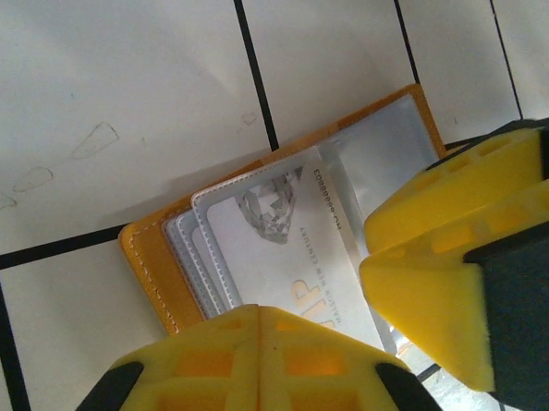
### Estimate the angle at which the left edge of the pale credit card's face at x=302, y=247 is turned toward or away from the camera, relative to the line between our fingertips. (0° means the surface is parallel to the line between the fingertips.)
toward by 29°

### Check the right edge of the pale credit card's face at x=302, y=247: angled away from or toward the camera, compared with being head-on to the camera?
away

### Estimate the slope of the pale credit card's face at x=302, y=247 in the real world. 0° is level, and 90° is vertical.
1°

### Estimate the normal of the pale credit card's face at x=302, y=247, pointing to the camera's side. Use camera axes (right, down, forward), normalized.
(0.53, -0.12, -0.84)

